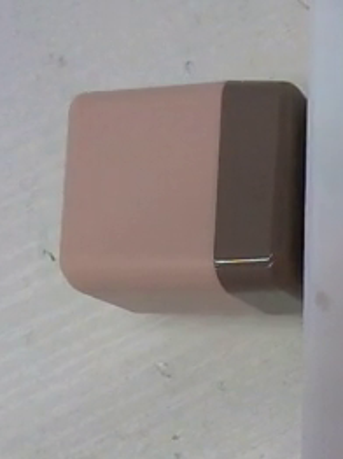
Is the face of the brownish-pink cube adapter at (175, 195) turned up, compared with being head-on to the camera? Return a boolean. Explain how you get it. Normal (right, down, forward): [-0.56, -0.26, -0.79]
Result: true
